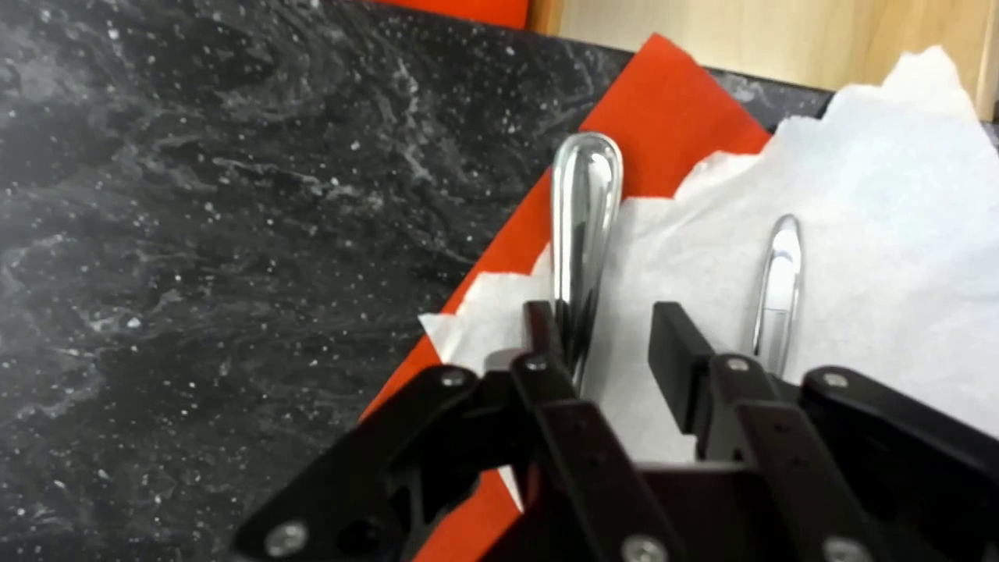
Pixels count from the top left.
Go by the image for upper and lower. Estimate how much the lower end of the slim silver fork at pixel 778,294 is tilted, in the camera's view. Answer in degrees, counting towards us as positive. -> 3
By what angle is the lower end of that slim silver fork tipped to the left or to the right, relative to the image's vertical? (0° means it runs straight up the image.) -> Left by 9 degrees
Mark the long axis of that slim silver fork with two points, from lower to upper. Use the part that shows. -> 765,373 and 791,215
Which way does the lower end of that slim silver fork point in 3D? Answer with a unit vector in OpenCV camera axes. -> (-0.17, 0.99, -0.01)
